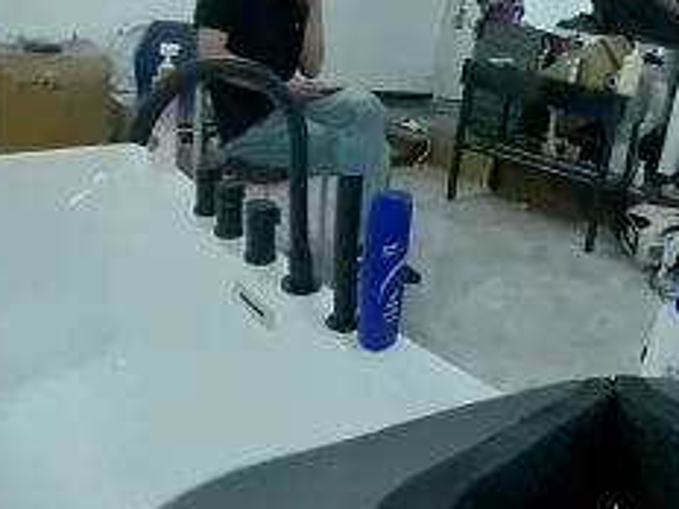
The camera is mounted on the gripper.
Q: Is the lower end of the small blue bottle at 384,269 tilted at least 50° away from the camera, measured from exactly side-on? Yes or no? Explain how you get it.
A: Ends: lower 377,350; upper 394,190
Axis, upper to lower (right, down, forward): [-0.06, 0.88, 0.47]
Result: No.
